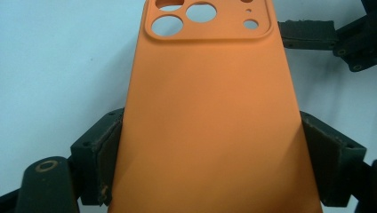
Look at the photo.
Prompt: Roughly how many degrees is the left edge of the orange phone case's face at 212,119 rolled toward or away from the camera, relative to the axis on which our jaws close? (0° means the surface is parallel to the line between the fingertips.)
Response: Away by 1 degree.

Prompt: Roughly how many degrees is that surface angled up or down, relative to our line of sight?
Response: Up by 15 degrees.

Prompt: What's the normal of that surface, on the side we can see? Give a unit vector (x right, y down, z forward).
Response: (-0.02, -0.32, -0.95)

